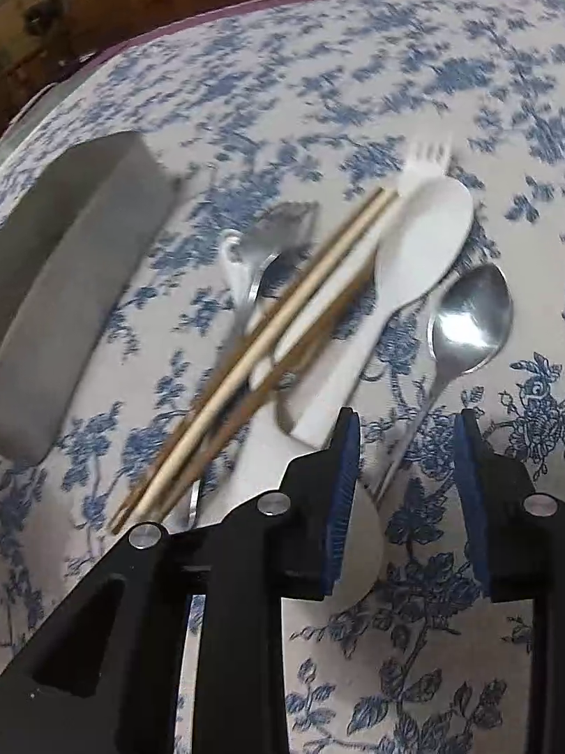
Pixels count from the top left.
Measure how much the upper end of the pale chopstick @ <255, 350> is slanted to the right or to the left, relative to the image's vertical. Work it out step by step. Ends: upper <390, 188>; lower <135, 521>
Result: to the right by 37°
